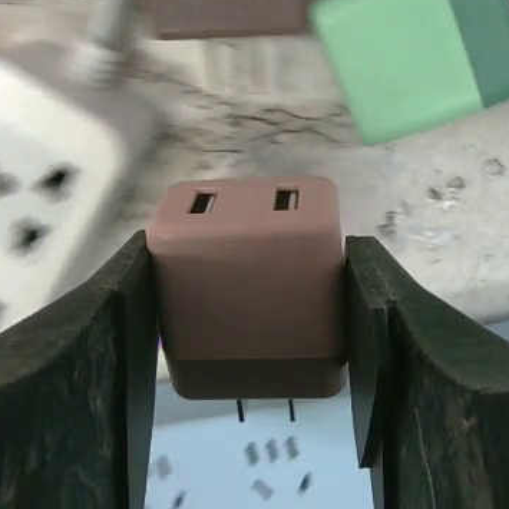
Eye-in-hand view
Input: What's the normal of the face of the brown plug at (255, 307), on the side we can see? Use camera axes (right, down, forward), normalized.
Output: x=-0.10, y=0.48, z=-0.87
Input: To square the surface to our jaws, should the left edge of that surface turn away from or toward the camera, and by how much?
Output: turn it 4° toward the camera
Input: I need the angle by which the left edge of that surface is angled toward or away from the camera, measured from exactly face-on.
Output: 7° away
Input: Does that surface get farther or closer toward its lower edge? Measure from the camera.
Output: farther
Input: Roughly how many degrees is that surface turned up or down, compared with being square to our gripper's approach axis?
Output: 29° up
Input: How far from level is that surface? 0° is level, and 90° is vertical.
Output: 3°
